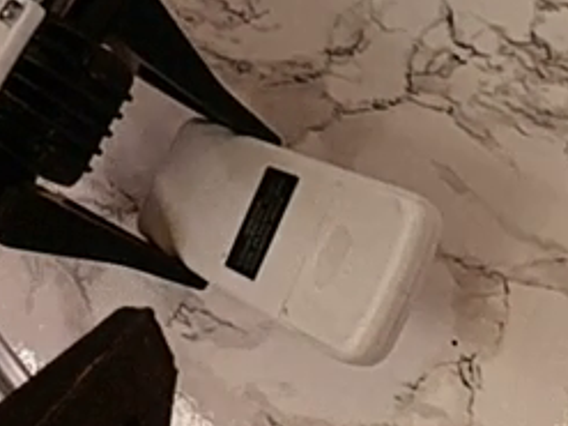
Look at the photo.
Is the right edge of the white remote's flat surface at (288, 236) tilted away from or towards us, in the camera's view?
towards
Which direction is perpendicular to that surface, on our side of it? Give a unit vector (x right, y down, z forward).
(-0.67, -0.32, -0.67)
